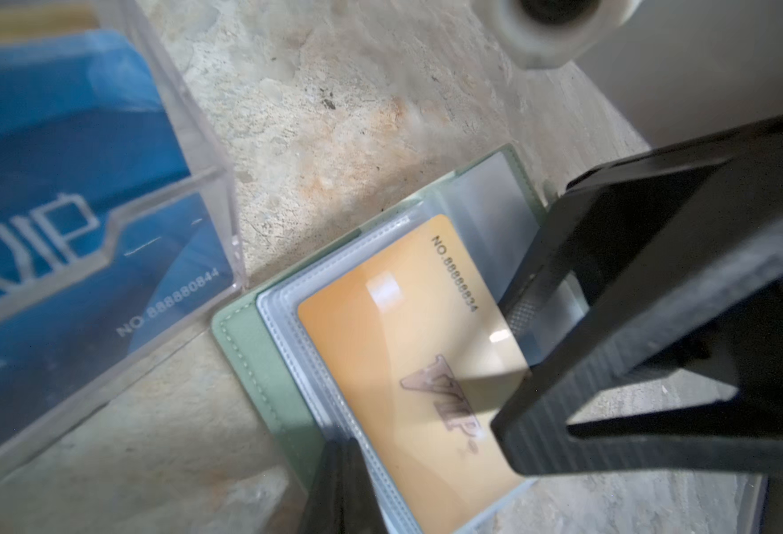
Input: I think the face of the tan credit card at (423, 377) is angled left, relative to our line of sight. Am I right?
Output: no
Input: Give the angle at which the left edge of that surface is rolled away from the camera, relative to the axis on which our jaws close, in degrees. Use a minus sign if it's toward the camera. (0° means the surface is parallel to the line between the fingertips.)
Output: -1
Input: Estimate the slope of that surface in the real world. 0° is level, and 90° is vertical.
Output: 29 degrees
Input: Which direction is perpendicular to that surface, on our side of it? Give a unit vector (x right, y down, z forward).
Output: [0.19, -0.07, -0.98]
